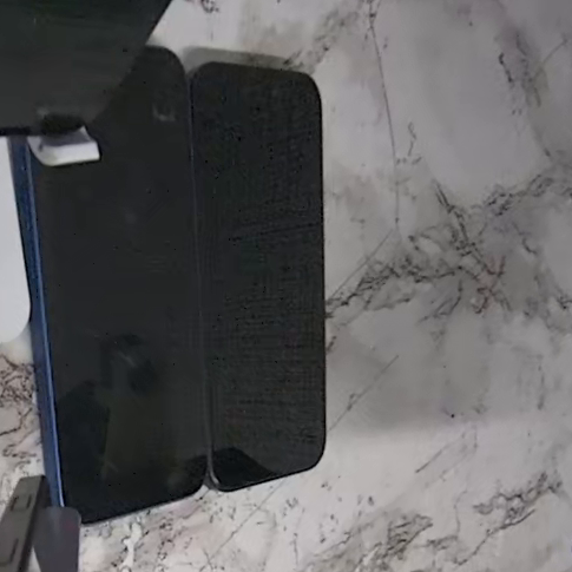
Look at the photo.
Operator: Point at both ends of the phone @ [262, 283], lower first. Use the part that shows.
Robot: [268, 489] and [255, 54]
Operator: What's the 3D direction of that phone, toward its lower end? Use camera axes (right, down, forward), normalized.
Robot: [0.07, 1.00, -0.02]
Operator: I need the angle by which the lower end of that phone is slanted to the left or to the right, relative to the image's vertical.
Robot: 2 degrees right
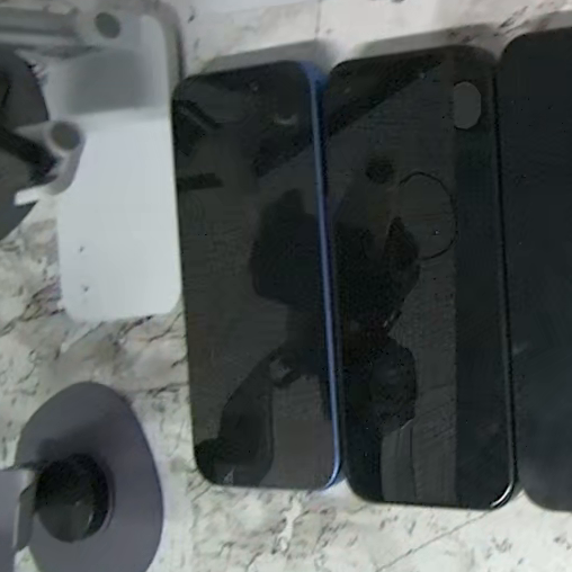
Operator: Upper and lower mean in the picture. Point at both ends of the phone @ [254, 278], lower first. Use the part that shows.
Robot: [267, 501] and [242, 60]
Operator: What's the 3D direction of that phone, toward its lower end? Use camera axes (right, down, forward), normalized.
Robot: [0.08, 1.00, 0.04]
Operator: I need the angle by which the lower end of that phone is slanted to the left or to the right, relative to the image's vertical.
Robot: 3 degrees right
